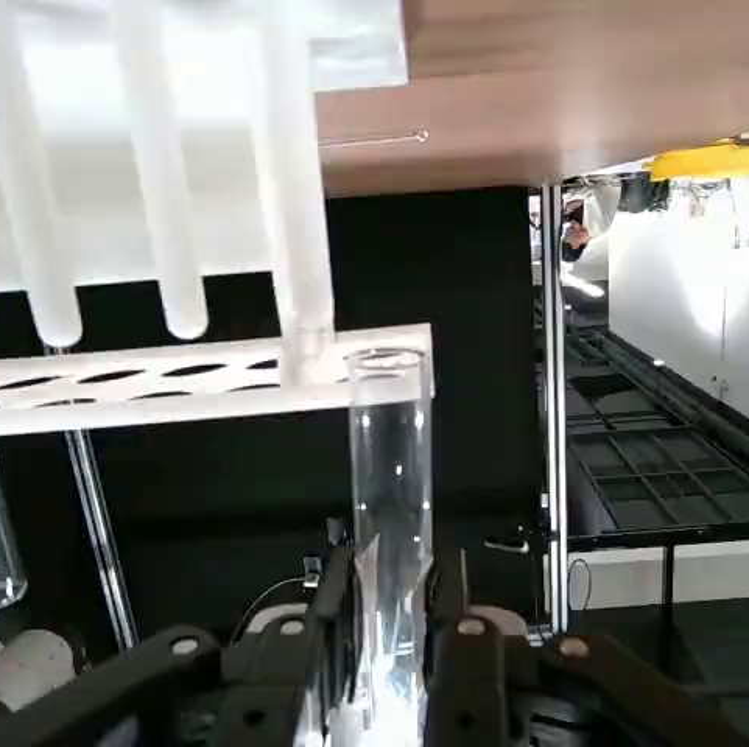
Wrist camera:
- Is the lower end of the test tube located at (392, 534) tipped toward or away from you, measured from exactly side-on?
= Away.
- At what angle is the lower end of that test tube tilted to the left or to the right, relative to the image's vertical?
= 0°.
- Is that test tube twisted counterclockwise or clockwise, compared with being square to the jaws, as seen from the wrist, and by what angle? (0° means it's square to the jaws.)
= 1° CW.
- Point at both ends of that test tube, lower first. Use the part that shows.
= (393, 746) and (391, 349)
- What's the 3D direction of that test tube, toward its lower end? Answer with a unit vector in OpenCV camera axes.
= [0.01, 0.99, 0.15]
